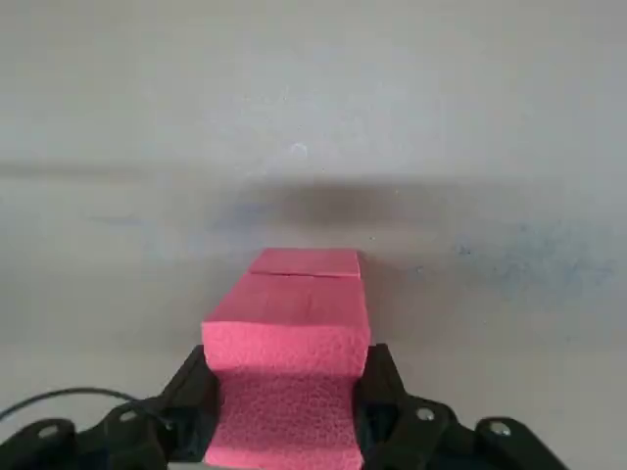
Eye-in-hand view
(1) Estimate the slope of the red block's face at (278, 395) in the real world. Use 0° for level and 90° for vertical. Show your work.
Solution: Normal (right, down, forward): [-0.06, 0.12, -0.99]
Up: [-0.05, 0.17, -0.98]
Result: 3 deg.
